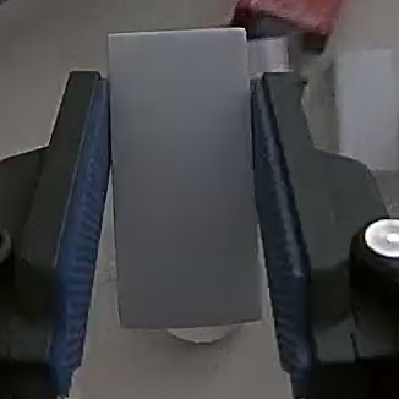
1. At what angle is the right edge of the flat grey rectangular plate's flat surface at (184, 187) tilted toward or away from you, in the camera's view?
Away by 1 deg
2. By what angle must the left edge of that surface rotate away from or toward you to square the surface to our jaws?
0 deg
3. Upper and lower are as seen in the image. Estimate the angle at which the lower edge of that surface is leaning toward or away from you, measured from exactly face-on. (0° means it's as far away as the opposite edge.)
Away by 3 deg
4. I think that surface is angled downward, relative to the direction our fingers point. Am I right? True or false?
False
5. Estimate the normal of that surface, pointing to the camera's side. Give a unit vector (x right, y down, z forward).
x=0.04, y=0.07, z=-1.00
